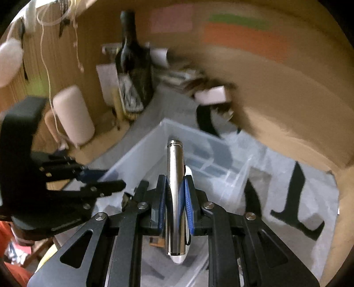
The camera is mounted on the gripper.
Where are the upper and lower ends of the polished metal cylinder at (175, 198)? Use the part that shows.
(175, 140) and (175, 255)

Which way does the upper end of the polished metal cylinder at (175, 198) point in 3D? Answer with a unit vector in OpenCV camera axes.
[-0.01, -0.86, 0.51]

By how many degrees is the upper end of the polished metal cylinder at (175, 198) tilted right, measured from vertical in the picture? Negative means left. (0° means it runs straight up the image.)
0

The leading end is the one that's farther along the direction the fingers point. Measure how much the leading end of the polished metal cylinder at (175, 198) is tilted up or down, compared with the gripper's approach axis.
up by 45 deg

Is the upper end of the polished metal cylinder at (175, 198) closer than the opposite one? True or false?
false

